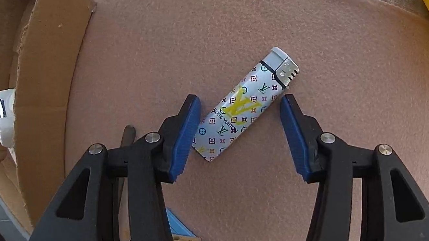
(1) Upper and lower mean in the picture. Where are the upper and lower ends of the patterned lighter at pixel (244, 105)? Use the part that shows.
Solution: (289, 56) and (198, 152)
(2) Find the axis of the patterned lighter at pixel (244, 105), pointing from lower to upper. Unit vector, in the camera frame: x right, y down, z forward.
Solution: x=0.69, y=-0.71, z=-0.17
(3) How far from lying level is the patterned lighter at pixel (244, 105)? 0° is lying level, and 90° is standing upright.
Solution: 0 degrees.
